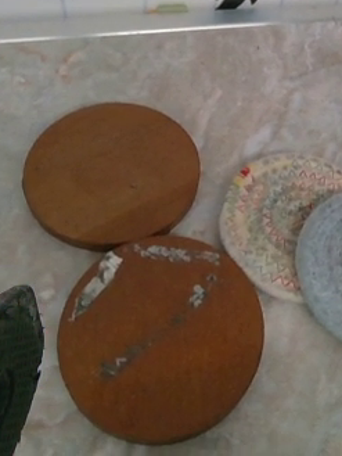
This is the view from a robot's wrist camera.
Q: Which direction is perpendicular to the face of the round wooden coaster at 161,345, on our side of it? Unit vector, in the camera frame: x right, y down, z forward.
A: [0.02, -0.48, -0.88]
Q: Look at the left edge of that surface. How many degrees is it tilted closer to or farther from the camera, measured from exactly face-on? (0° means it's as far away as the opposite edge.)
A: 0°
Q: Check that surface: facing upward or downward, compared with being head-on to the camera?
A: up
